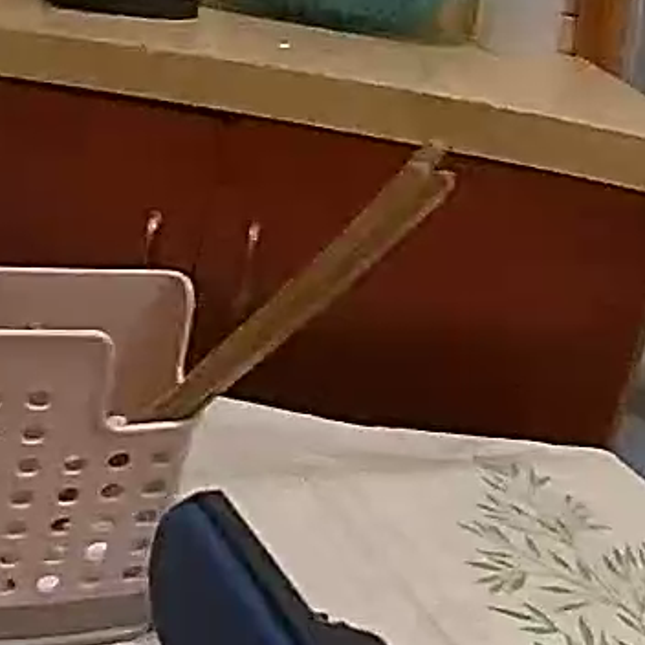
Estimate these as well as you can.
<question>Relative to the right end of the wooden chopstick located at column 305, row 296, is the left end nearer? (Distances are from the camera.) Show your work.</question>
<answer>Ends: left column 152, row 427; right column 450, row 158
Axis, right to left (right, down, forward): [-0.72, 0.59, 0.36]
Result: nope</answer>
